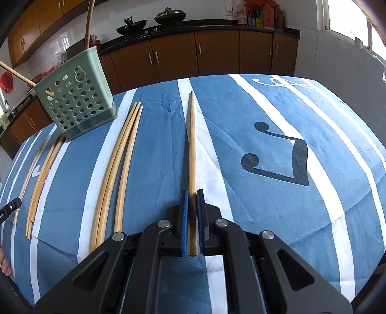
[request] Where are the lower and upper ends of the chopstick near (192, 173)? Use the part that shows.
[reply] (192, 255) and (192, 91)
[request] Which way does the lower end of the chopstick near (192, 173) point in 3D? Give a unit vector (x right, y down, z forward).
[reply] [0.01, 0.73, -0.68]
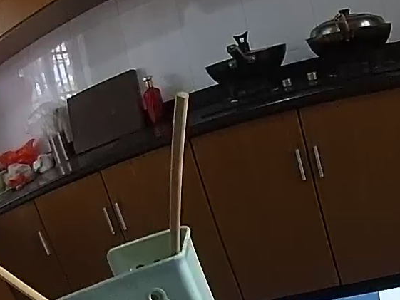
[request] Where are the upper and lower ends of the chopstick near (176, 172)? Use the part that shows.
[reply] (182, 92) and (175, 253)
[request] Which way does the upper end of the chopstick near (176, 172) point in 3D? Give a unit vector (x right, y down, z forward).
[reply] [0.06, -0.85, -0.52]
